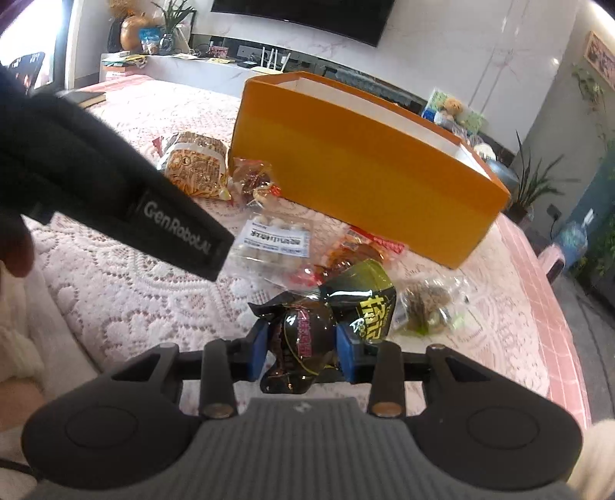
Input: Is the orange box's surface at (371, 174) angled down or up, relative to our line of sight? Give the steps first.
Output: Normal (right, down, forward): (-0.24, 0.59, -0.77)
Result: down
